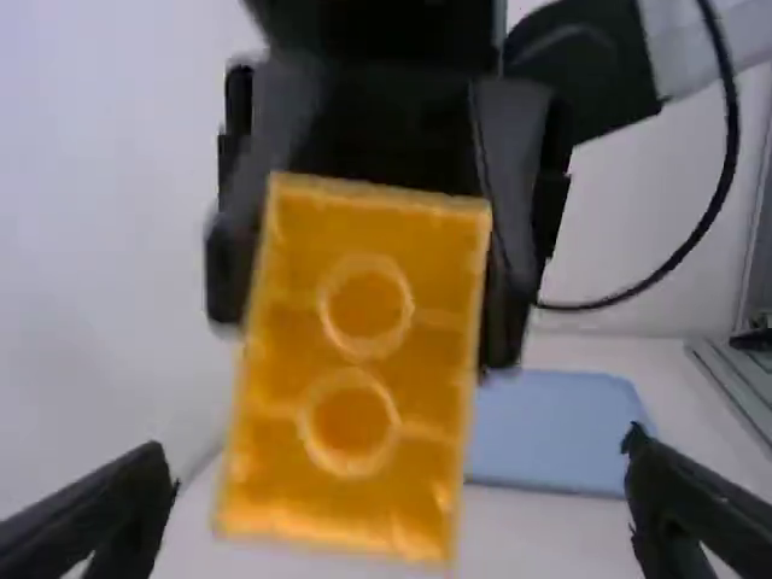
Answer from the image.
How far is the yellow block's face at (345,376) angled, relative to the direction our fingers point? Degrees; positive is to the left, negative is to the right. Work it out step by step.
Normal (right, down, forward): (-0.03, -0.08, -1.00)
Fingers: (0.02, -0.43, 0.90)
Result: 0
